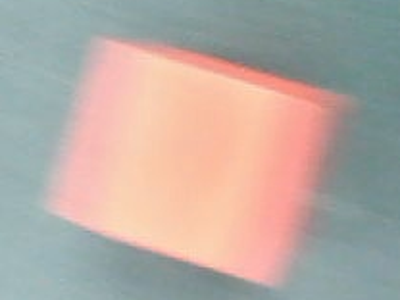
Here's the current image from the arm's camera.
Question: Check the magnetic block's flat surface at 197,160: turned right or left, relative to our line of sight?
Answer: Left.

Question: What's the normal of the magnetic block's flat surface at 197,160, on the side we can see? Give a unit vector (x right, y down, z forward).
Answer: x=-0.28, y=0.05, z=-0.96

